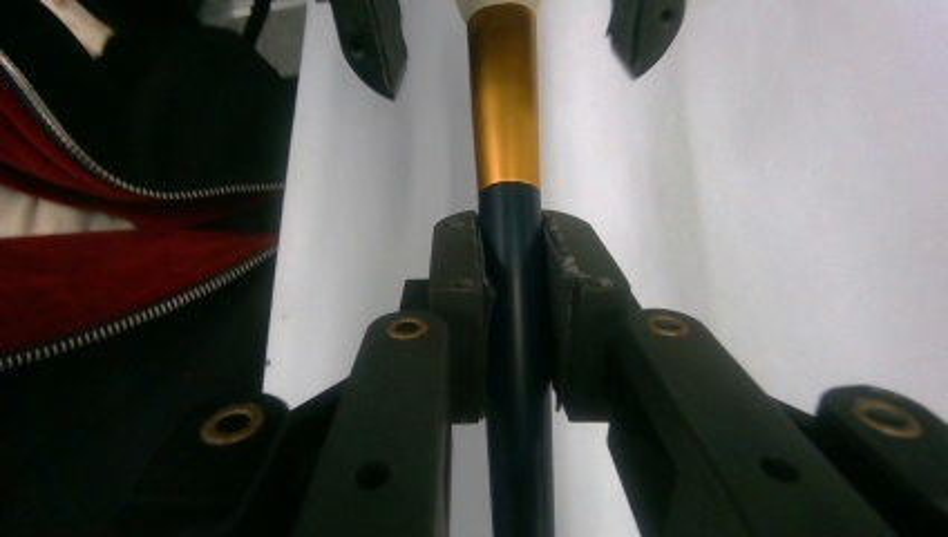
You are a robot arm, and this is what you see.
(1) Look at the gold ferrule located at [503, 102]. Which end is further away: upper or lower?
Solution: Upper.
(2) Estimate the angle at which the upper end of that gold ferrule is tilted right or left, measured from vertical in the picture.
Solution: Left by 4 degrees.
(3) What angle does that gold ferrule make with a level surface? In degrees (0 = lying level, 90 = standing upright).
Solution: 4 degrees.
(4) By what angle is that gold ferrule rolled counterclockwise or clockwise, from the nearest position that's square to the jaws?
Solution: Counterclockwise by 4 degrees.
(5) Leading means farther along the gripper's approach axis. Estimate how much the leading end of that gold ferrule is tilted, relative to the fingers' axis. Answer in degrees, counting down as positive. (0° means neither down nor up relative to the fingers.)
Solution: -57
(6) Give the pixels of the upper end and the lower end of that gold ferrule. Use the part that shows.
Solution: [496, 5] and [510, 189]
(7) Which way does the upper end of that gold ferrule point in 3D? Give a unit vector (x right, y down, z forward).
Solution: [-0.05, -0.97, 0.25]
